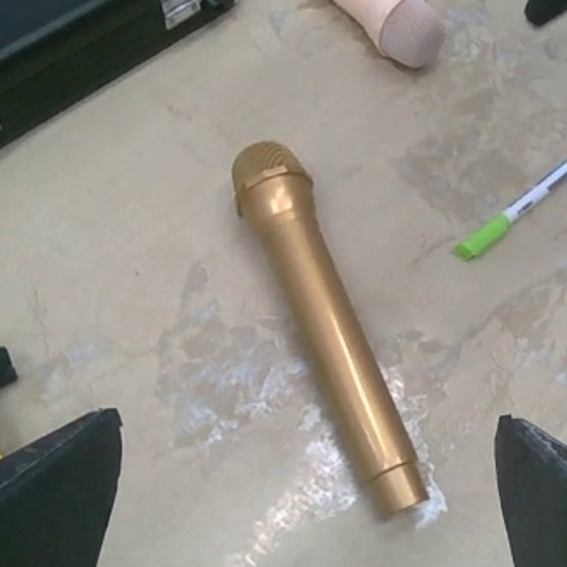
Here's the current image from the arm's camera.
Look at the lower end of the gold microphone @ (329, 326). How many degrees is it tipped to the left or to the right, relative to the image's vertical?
23 deg to the right
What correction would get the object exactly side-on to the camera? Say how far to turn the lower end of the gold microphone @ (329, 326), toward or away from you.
Turn it 22 deg away from me
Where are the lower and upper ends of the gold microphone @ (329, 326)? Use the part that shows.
(406, 509) and (252, 144)
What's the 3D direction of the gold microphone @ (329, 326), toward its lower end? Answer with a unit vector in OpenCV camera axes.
(0.34, 0.84, -0.42)
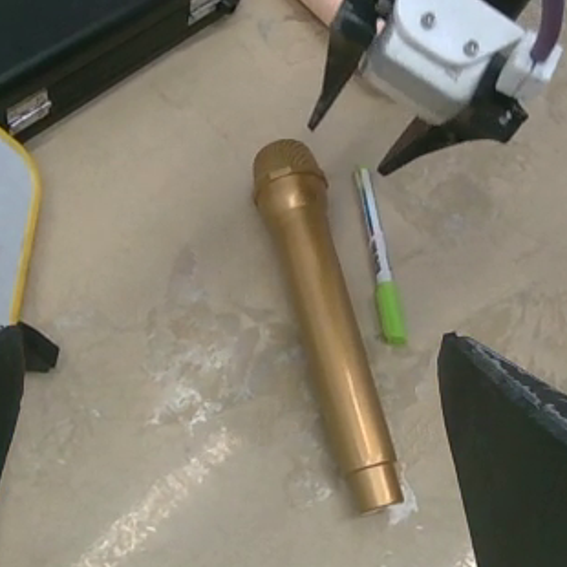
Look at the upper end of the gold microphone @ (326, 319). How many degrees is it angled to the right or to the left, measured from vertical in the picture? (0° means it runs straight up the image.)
16 deg to the left
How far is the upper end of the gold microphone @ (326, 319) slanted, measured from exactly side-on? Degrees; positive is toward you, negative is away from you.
-20
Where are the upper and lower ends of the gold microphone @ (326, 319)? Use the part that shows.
(274, 142) and (381, 508)
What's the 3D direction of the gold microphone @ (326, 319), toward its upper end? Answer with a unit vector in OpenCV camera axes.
(-0.24, -0.89, 0.39)
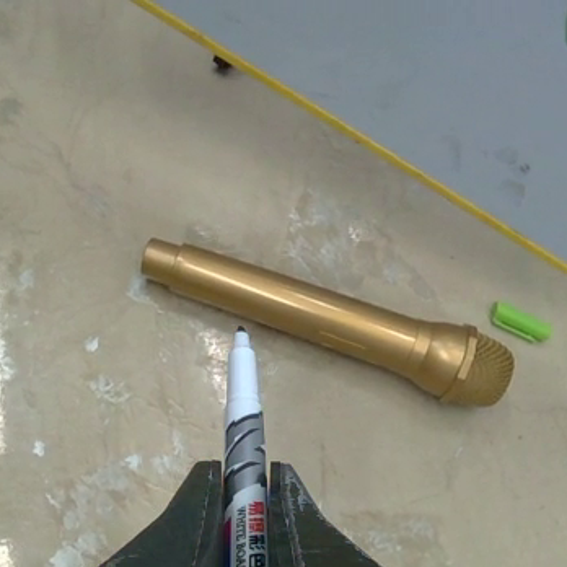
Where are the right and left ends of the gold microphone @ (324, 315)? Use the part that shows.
(509, 382) and (144, 252)
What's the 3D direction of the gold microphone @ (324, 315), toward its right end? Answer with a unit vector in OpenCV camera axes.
(0.94, 0.33, -0.07)
